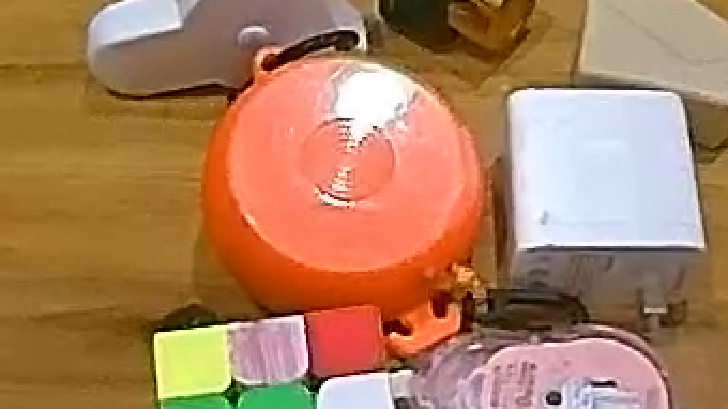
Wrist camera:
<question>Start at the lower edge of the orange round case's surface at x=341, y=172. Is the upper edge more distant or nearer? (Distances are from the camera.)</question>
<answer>More distant.</answer>
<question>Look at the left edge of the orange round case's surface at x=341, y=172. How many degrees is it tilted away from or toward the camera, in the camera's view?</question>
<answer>Toward the camera by 2°.</answer>
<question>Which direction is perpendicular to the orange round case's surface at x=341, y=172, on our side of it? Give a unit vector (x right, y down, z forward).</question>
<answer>x=0.05, y=-0.38, z=-0.92</answer>
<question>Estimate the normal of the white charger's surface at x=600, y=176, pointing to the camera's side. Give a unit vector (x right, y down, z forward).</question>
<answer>x=-0.01, y=-0.56, z=-0.83</answer>
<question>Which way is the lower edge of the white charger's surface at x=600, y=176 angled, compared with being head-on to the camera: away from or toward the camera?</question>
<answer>Toward the camera.</answer>
